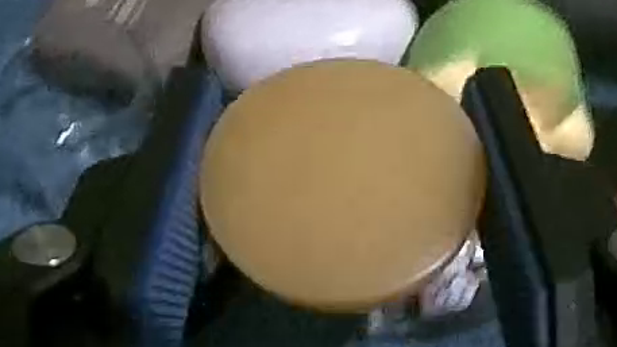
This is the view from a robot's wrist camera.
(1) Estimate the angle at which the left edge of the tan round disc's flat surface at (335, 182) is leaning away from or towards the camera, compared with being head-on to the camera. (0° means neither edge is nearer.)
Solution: away from the camera by 2°
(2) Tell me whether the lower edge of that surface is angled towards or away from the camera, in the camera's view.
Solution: towards the camera
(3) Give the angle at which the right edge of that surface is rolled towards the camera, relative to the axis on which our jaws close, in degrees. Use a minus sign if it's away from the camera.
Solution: 2
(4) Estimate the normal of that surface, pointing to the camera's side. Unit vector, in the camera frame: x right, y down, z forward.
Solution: x=-0.05, y=-0.45, z=-0.89
